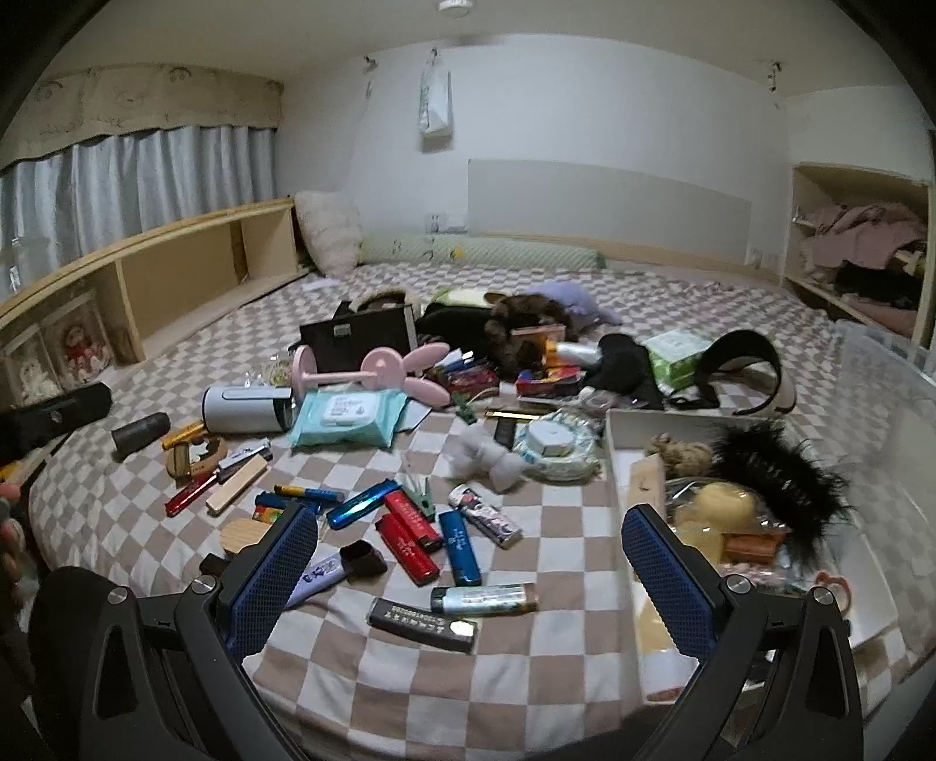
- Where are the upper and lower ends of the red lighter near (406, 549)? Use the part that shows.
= (382, 516) and (431, 582)
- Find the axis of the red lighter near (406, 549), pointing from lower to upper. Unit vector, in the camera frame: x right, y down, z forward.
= (-0.58, -0.36, 0.73)
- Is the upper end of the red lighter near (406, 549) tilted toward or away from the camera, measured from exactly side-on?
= away from the camera
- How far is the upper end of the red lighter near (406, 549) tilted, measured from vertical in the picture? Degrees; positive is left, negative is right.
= 36
